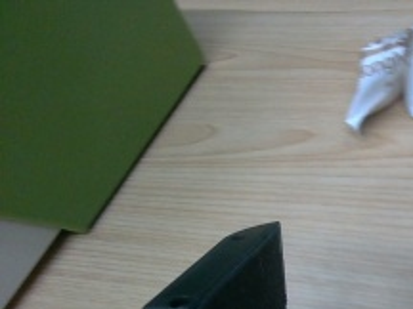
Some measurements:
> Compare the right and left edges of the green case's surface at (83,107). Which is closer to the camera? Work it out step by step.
Normal (right, down, forward): x=0.82, y=0.02, z=-0.57
Result: The left edge
